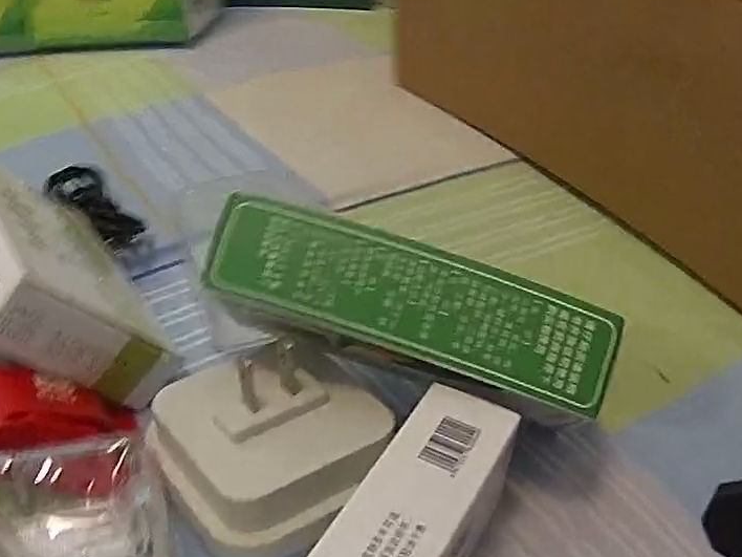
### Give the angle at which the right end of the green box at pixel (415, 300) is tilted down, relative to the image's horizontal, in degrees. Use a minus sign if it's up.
20

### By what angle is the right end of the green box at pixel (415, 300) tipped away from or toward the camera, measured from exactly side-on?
Toward the camera by 2°.

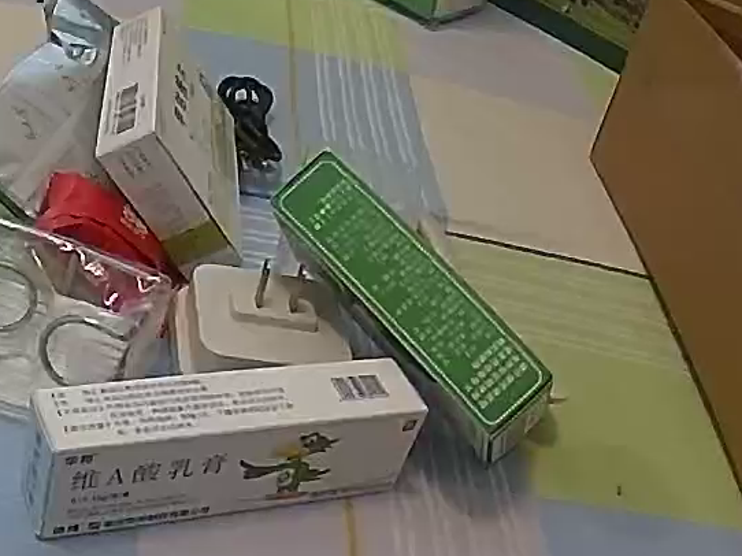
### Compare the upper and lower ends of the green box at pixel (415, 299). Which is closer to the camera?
The lower end.

